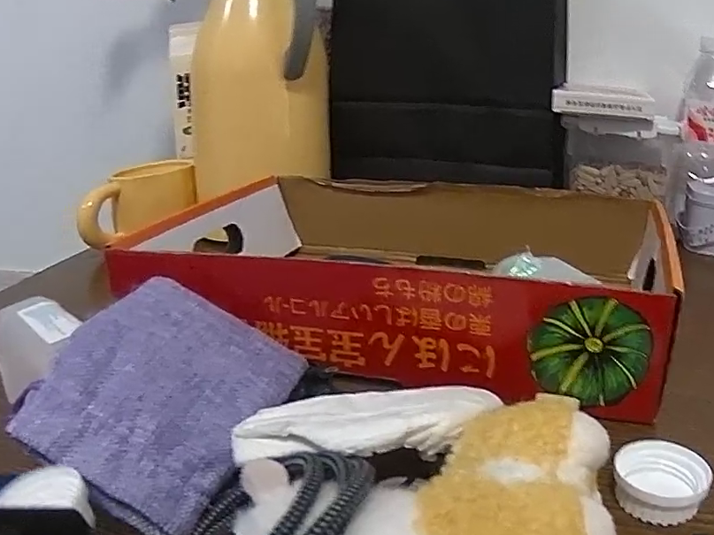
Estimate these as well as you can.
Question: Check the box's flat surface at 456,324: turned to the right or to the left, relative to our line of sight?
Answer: Left

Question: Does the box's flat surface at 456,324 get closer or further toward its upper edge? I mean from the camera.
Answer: Closer

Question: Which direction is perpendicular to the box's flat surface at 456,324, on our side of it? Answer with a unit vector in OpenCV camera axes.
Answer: (-0.36, 0.34, -0.87)

